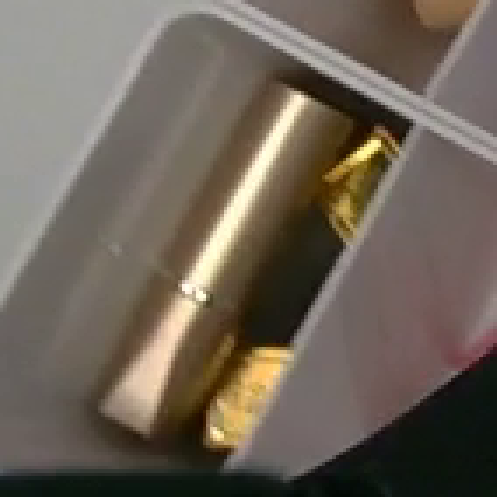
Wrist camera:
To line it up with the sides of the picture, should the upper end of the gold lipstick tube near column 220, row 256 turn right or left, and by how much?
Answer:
turn it 27 deg left
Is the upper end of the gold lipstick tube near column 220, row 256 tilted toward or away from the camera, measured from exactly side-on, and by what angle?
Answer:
8 deg toward
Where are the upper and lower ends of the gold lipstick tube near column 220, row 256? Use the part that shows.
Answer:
column 304, row 93 and column 132, row 430
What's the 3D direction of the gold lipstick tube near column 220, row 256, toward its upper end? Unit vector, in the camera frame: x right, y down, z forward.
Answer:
[0.42, -0.90, -0.12]
